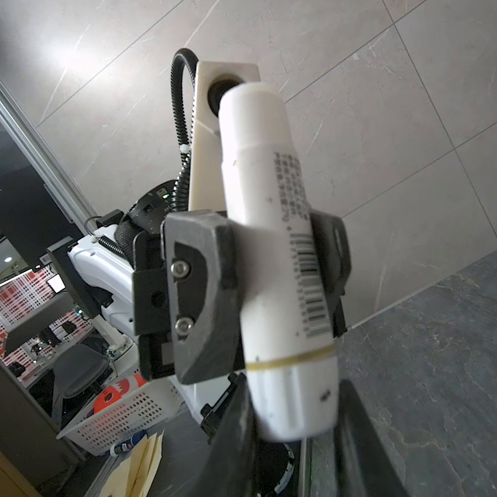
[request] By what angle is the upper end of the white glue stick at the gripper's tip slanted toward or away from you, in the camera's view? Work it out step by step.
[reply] Ends: upper (243, 84); lower (303, 438)
Axis, lower to upper (right, down, forward): [-0.16, -0.97, 0.20]
Result: 13 degrees away from me
